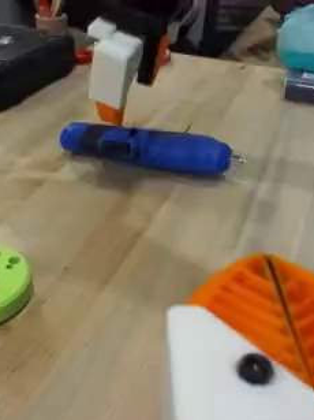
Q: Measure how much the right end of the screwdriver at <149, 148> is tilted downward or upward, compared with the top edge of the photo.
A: Downward by 9 degrees.
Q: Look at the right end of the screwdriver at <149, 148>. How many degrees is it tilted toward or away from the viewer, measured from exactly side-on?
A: Toward the viewer by 18 degrees.
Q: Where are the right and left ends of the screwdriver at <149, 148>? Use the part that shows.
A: <237, 162> and <60, 134>
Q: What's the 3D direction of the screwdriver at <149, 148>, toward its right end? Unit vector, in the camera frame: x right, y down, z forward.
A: [0.95, 0.18, -0.27]
